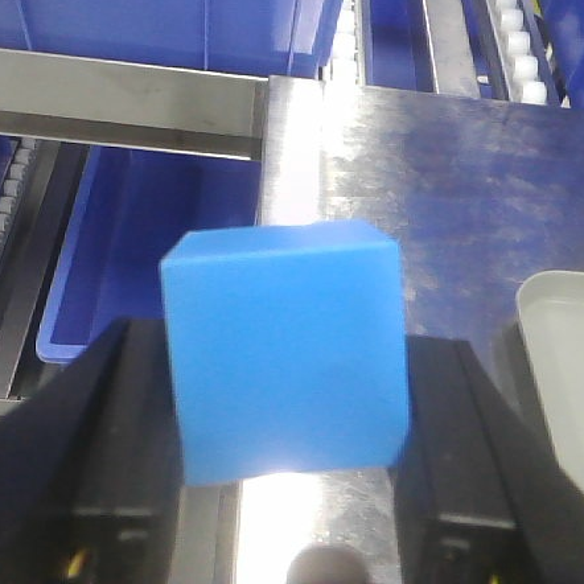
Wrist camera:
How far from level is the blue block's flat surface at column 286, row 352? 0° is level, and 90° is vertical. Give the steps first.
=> Normal (right, down, forward): x=0.07, y=0.45, z=-0.89
Up: x=0.11, y=-0.63, z=-0.77
Result: 65°
